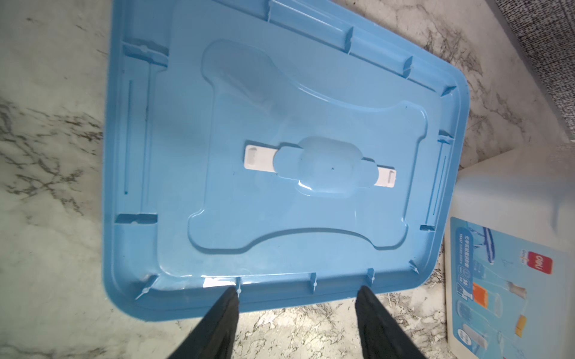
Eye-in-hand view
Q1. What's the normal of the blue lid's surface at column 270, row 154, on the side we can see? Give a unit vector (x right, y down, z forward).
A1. (0.31, 0.13, -0.94)

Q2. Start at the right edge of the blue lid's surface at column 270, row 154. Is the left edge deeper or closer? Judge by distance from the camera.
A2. Closer.

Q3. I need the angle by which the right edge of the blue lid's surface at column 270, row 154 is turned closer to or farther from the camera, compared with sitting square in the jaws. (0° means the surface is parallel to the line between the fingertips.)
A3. 20° farther.

